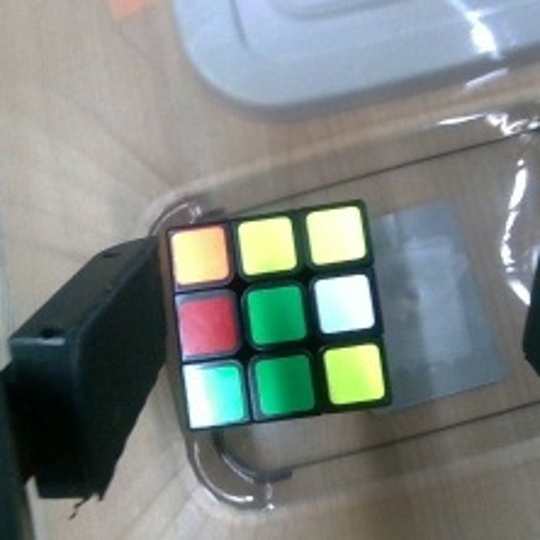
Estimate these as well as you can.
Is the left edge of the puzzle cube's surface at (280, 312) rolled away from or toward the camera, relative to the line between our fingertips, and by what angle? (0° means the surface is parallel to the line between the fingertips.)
4 degrees away

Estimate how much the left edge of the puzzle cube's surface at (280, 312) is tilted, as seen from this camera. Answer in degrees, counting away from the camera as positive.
5

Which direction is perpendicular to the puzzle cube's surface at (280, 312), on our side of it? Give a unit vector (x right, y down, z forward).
[-0.10, -0.05, -0.99]

